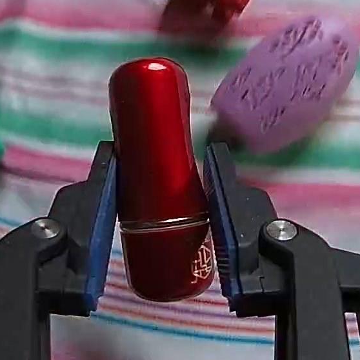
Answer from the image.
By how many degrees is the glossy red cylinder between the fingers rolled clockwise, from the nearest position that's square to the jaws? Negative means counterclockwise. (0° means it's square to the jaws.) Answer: -10
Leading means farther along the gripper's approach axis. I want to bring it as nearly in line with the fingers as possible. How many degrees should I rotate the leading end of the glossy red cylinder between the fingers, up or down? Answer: Turn it down by 46°.
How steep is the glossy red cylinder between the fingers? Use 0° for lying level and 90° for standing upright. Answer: 0°.
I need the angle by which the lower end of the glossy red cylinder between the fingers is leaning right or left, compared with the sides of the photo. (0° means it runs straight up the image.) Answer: Right by 8°.
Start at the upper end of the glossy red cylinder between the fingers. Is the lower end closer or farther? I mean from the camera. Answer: Closer.
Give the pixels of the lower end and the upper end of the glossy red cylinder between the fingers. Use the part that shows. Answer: x=175, y=301 and x=143, y=58
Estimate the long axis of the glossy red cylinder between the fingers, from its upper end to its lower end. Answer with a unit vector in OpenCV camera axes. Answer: x=0.14, y=0.98, z=-0.17
